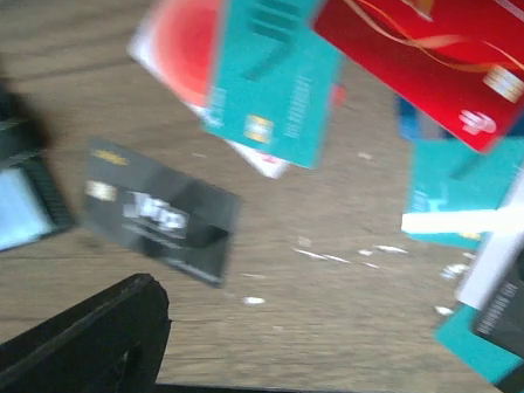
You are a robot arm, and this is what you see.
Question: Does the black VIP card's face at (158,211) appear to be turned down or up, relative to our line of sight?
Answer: Down.

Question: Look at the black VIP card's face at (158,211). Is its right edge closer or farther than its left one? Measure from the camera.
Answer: Closer.

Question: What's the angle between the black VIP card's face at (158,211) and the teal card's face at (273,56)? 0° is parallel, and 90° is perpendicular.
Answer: 1 degree.

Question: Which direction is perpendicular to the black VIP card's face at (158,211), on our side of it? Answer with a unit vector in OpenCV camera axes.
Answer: (-0.44, 0.36, -0.82)

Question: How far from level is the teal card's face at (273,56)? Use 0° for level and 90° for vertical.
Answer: 0 degrees.

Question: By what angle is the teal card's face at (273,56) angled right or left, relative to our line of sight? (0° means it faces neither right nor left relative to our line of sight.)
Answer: 26 degrees left.

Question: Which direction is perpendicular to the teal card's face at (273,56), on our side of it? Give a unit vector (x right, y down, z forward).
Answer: (-0.45, 0.37, -0.81)

